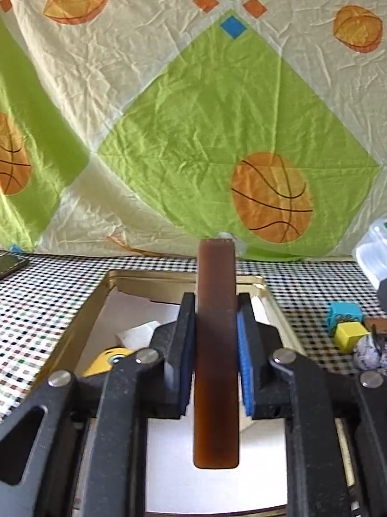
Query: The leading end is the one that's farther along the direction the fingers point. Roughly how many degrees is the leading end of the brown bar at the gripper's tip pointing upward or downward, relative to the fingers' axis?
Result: Up by 44°
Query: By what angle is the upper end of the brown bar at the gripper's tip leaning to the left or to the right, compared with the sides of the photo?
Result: Right by 1°
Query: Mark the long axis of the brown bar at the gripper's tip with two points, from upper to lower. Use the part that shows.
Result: (217, 239) and (211, 468)
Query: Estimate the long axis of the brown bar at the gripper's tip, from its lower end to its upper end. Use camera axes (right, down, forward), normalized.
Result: [0.06, -0.91, 0.42]
